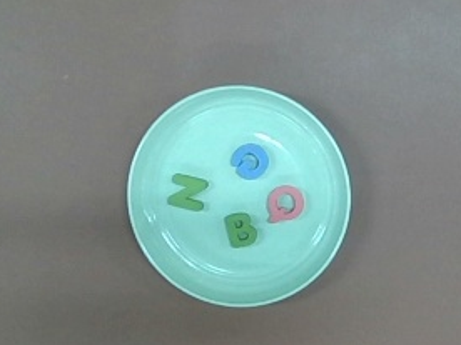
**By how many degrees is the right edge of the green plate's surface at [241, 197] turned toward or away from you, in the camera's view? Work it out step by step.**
Normal (right, down, forward): x=-0.14, y=0.07, z=-0.99
Result: Toward by 7 degrees.

